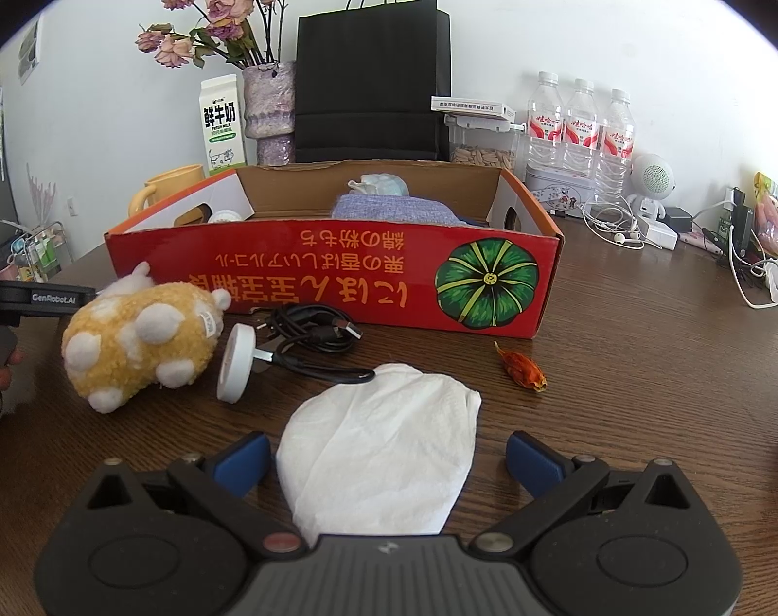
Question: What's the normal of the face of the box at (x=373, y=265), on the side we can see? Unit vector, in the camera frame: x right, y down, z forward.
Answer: (-0.14, 0.56, -0.82)

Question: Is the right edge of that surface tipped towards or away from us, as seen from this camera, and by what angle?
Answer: Towards by 12°

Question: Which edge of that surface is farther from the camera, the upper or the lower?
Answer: Lower

